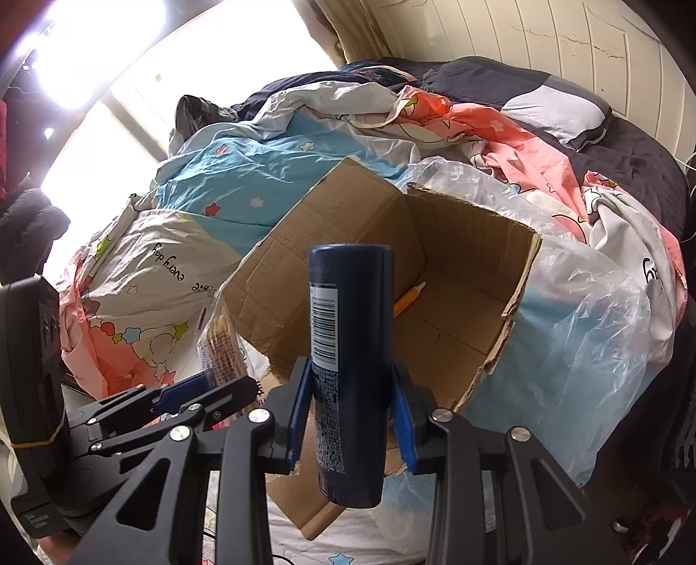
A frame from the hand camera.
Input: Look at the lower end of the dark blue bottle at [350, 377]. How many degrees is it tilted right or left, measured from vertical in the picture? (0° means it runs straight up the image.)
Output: Right by 1 deg
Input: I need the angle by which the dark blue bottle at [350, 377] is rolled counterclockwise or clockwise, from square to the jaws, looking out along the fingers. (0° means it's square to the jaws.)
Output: Counterclockwise by 1 deg
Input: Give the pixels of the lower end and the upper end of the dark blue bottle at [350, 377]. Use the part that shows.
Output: [351, 507] and [348, 244]
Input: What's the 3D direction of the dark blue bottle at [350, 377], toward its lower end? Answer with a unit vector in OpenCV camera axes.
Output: x=0.01, y=1.00, z=-0.04
